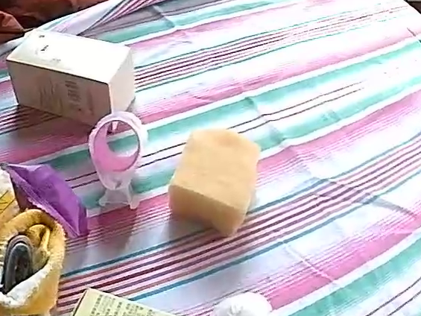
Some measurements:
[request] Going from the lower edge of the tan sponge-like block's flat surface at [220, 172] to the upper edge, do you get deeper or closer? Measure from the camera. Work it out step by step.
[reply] Normal (right, down, forward): [0.07, -0.73, -0.68]
Result: Deeper.
